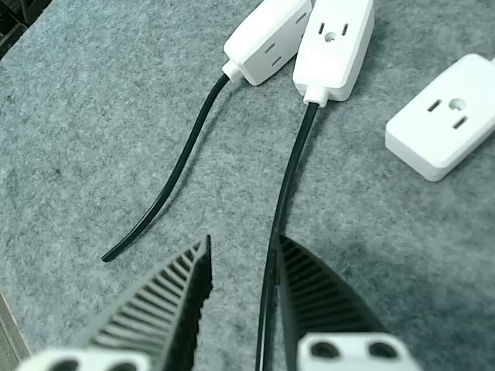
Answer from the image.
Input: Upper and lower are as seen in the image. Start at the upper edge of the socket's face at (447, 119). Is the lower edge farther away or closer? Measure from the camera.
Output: Closer.
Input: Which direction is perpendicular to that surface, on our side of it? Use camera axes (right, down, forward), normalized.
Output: x=-0.34, y=-0.33, z=-0.88
